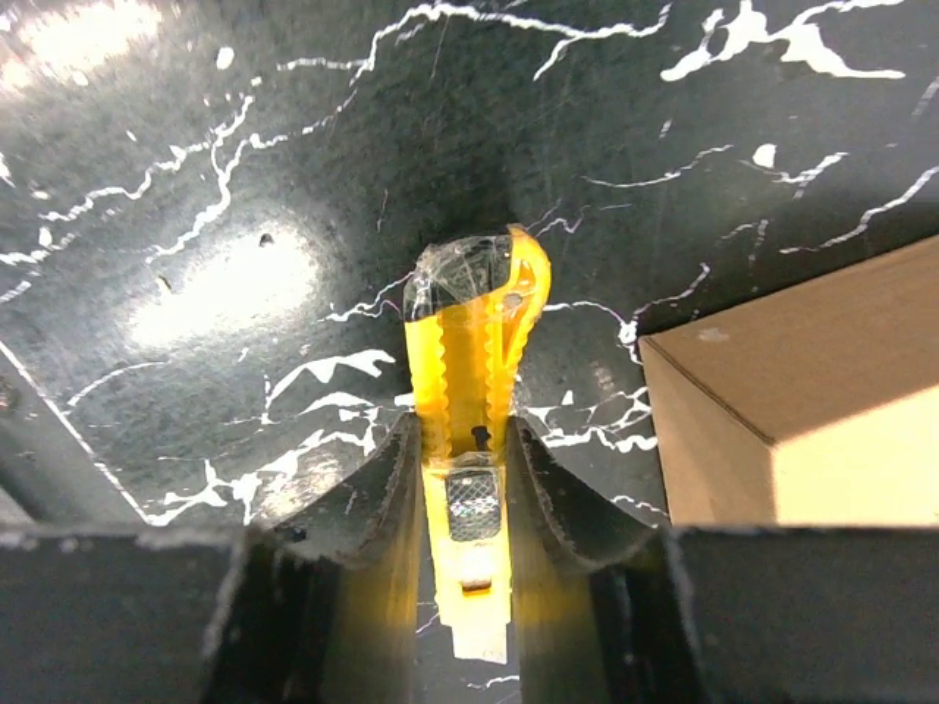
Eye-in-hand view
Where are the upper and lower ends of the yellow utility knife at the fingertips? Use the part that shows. 469,223 and 467,661
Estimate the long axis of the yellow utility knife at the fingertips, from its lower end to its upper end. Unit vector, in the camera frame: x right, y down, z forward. [0.00, -0.89, -0.47]
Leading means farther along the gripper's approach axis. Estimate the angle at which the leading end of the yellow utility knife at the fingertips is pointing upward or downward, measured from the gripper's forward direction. Upward by 69 degrees
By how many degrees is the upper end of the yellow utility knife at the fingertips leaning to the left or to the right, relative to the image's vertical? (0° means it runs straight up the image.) 0 degrees
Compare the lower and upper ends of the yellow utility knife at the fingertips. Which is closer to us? The upper end
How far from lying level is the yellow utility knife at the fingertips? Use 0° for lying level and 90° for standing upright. 5 degrees
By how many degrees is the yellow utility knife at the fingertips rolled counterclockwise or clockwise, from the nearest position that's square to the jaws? Clockwise by 1 degree
